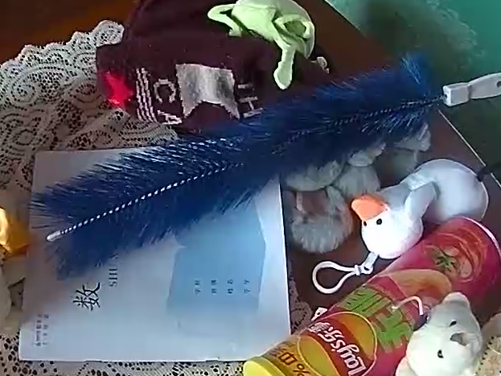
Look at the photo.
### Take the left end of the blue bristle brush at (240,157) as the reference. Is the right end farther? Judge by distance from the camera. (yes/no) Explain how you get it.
Ends: right (440,83); left (43,244)
Axis, left to right (right, down, forward): (0.89, -0.38, 0.25)
Result: yes

